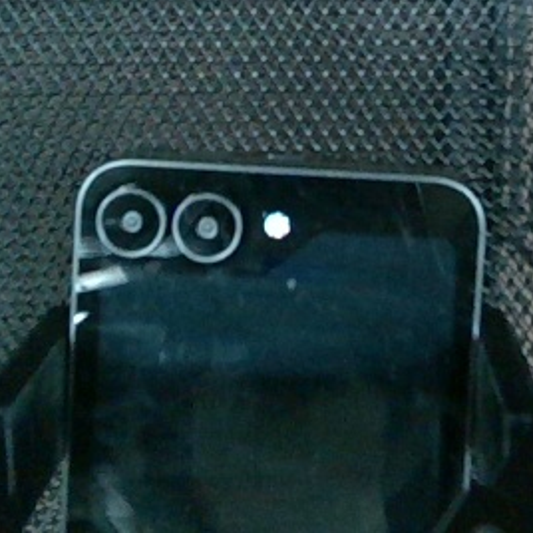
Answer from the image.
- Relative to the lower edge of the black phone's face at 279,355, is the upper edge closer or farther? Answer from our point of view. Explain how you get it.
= Normal (right, down, forward): [-0.03, 0.27, -0.96]
Result: closer
